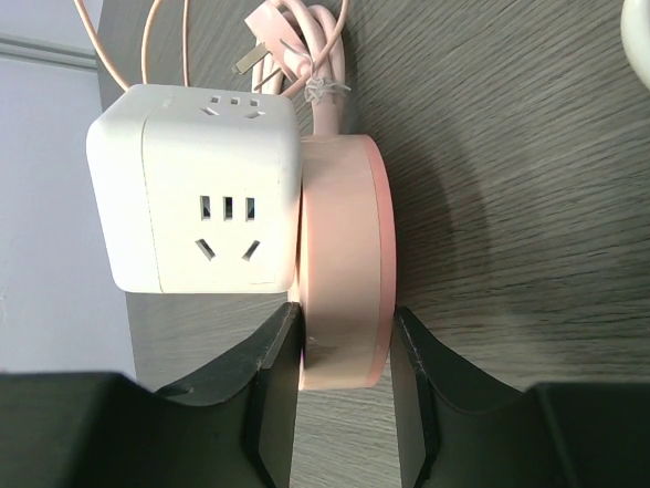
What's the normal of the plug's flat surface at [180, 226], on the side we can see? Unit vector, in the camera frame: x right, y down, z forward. (0.11, 0.51, -0.86)
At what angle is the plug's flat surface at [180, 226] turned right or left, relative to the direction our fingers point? Right by 10°
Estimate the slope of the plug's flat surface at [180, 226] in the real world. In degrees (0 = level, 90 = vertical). 65°
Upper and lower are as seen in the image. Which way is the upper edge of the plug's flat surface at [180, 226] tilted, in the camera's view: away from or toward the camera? Toward
